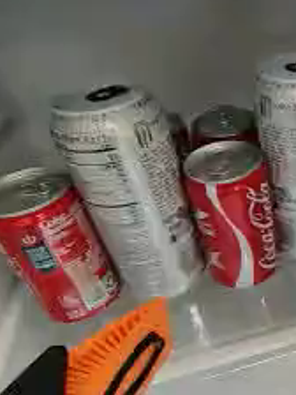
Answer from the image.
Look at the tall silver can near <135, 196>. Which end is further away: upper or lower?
the lower end
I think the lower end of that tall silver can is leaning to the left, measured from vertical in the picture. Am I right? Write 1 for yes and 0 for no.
0
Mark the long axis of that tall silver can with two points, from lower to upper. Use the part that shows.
<167, 297> and <101, 86>
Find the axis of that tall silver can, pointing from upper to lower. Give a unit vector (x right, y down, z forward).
(0.23, 0.84, 0.49)
